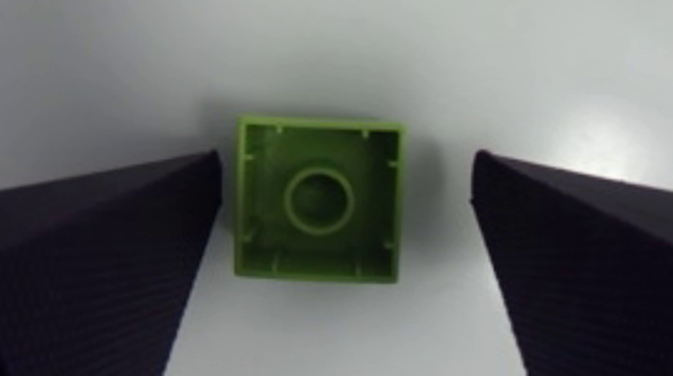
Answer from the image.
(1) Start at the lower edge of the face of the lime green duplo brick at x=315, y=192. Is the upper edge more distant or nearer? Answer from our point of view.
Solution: nearer
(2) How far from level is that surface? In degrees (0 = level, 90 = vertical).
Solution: 5°
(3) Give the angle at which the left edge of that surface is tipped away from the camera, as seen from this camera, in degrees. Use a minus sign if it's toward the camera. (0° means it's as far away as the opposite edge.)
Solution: 4
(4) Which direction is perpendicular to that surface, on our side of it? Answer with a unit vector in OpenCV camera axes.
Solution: x=-0.03, y=0.24, z=-0.97
